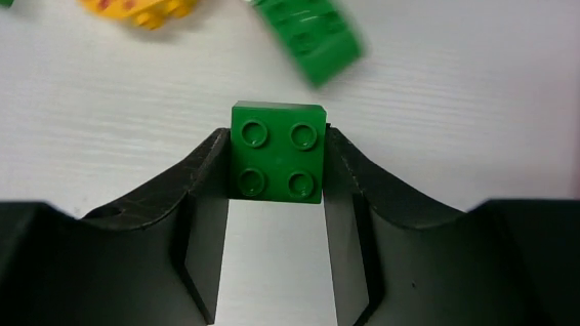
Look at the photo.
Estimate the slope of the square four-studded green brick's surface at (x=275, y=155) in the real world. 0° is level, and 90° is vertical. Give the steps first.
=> Normal (right, down, forward): (0.06, 0.22, -0.97)
Up: (0.05, 0.20, -0.98)
Result: 1°
